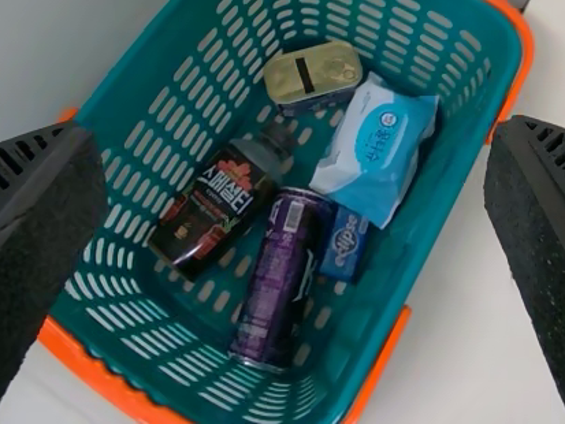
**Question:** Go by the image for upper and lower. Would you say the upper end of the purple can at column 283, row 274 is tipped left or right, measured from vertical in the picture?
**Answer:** Right

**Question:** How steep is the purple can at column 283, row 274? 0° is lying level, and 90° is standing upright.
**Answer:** 1°

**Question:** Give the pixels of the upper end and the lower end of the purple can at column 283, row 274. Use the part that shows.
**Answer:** column 307, row 190 and column 256, row 366

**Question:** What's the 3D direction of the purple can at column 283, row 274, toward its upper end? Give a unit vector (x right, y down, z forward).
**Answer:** x=0.28, y=-0.94, z=0.18

